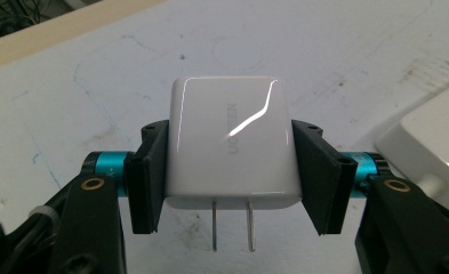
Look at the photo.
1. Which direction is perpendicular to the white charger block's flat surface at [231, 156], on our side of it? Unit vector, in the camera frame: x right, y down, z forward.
(0.03, -0.41, -0.91)
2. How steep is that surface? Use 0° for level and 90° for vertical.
9 deg.
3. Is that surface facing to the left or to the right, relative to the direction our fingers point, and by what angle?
Left by 2 deg.
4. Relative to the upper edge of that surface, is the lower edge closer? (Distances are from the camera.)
Yes.
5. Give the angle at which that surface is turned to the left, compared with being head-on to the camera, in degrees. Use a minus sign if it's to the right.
-4
